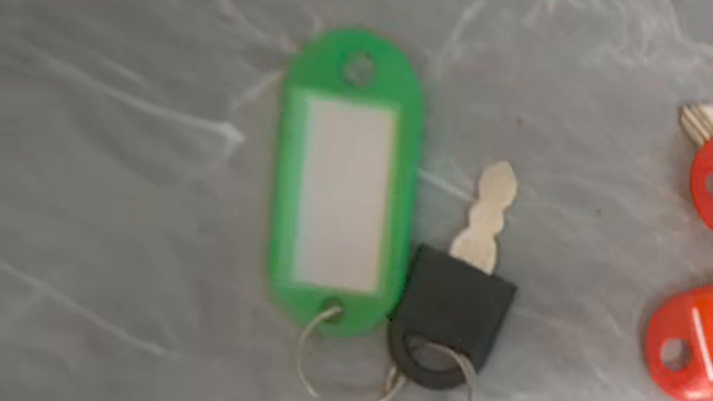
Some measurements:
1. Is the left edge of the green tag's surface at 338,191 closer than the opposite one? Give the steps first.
Normal (right, down, forward): x=-0.31, y=-0.06, z=-0.95
Result: no
